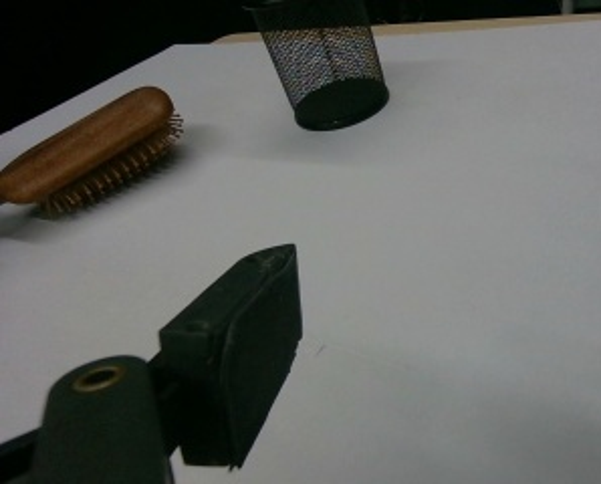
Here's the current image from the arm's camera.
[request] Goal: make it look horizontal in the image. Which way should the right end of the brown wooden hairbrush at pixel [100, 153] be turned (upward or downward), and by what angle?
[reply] turn it down by 34 degrees
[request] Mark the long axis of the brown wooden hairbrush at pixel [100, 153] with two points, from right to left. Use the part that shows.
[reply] [174, 102] and [12, 211]
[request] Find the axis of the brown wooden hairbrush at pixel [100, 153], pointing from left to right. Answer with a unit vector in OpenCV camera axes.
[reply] (0.75, -0.66, 0.04)
